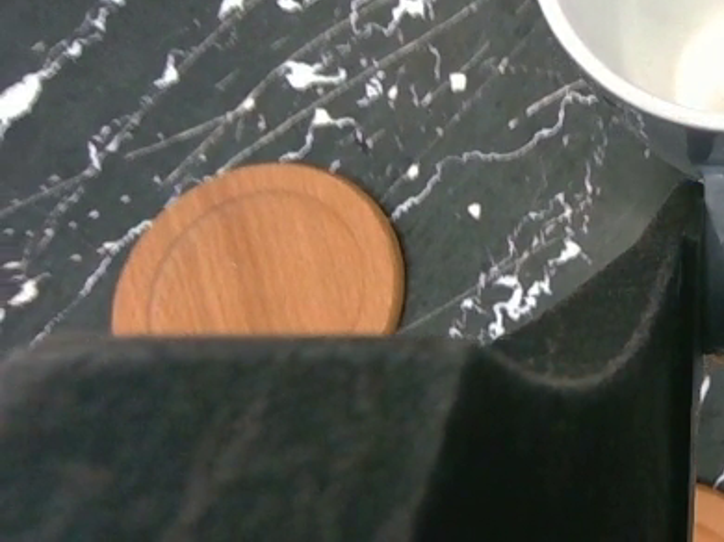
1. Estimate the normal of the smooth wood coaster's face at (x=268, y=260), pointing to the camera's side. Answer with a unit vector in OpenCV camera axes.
(-0.38, -0.06, -0.92)
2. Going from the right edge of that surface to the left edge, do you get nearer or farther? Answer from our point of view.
Farther.
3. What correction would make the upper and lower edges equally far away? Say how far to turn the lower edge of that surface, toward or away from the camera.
Turn it away from the camera by 5 deg.
